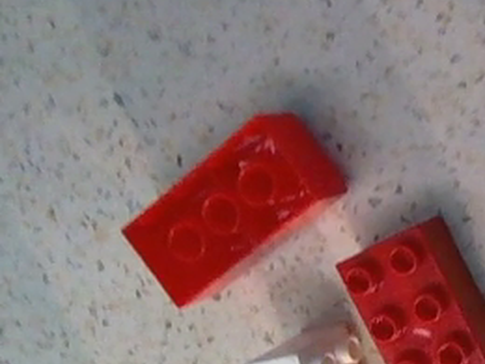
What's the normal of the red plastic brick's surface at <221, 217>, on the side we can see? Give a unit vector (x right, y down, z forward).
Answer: [-0.57, 0.07, -0.82]
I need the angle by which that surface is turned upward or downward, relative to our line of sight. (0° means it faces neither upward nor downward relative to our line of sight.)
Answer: 8° downward
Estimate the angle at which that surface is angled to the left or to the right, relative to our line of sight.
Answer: 36° to the left
